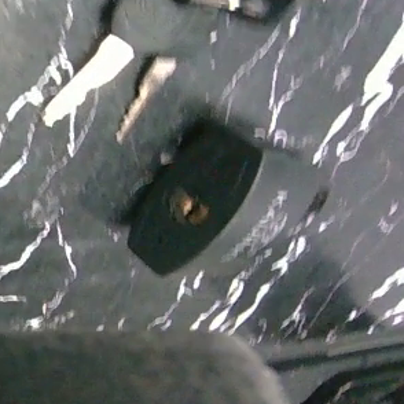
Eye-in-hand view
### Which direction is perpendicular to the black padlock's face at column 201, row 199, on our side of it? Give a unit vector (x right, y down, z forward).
[-0.46, -0.03, -0.89]

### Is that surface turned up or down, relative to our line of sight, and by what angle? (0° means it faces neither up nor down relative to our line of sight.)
2° up.

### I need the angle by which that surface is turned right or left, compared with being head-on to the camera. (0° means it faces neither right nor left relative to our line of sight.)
27° left.

